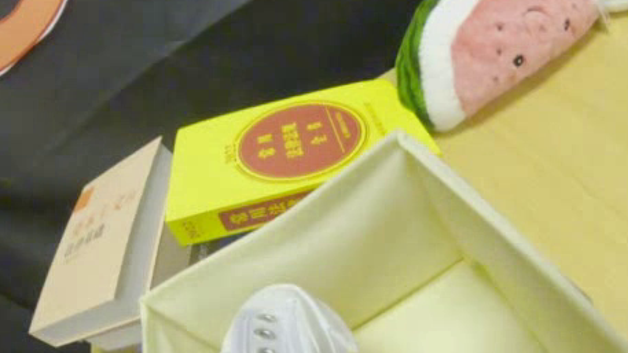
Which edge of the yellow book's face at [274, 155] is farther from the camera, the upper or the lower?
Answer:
the upper edge
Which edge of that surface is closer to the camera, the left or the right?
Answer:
the right edge
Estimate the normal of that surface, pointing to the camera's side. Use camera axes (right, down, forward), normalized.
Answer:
x=-0.21, y=-0.71, z=-0.68
